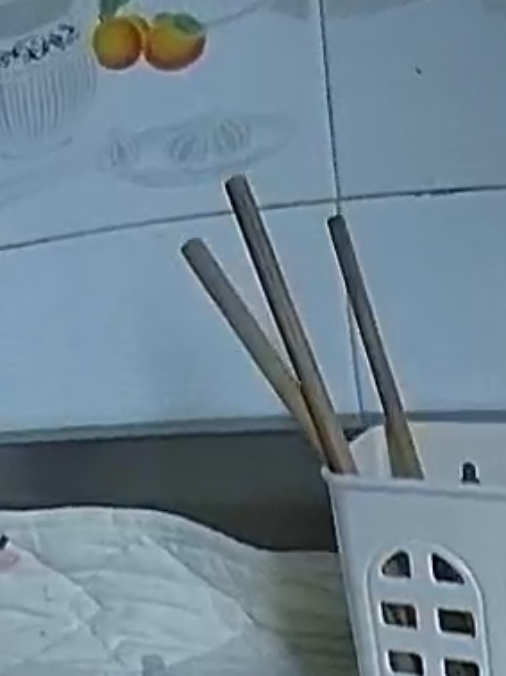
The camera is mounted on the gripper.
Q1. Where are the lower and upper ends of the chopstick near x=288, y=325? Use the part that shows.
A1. x=344, y=476 and x=234, y=174

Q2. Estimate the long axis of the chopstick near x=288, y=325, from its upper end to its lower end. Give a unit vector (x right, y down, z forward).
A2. [0.36, 0.93, 0.12]

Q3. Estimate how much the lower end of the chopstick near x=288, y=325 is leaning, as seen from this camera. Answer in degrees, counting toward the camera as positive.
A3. -7

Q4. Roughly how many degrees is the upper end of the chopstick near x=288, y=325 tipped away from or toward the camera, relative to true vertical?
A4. 3 degrees away

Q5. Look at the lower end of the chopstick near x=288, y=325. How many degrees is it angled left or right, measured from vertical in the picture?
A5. 20 degrees right

